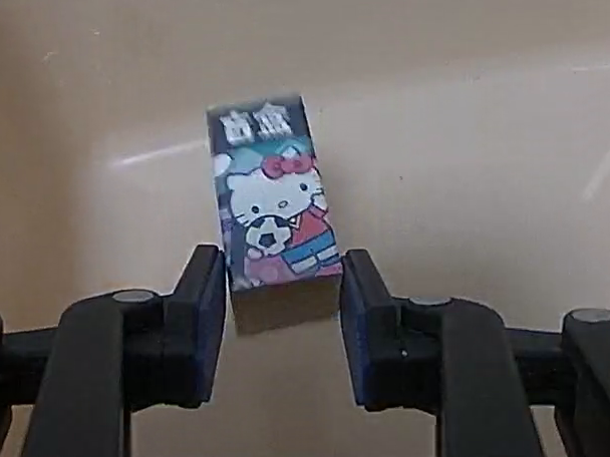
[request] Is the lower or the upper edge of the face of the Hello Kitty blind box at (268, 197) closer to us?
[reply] lower
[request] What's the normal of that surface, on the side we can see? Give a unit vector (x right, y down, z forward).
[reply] [-0.10, -0.50, -0.86]
